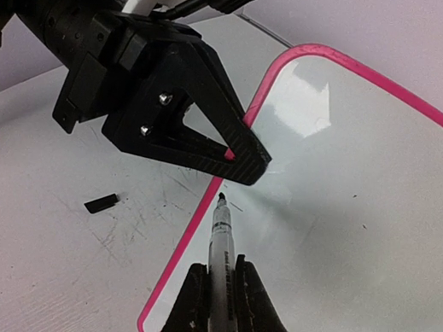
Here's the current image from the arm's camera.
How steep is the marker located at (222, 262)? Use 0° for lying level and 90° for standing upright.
31°
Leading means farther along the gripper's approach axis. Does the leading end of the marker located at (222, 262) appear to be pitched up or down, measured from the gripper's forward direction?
down
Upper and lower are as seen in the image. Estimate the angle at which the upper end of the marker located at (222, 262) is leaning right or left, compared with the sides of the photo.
1° right
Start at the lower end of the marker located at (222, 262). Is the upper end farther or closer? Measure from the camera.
farther
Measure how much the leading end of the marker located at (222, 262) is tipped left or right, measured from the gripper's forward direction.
1° right
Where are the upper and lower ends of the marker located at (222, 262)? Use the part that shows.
(223, 193) and (221, 331)
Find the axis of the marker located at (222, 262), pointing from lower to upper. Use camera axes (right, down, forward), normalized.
x=0.01, y=-0.38, z=0.93
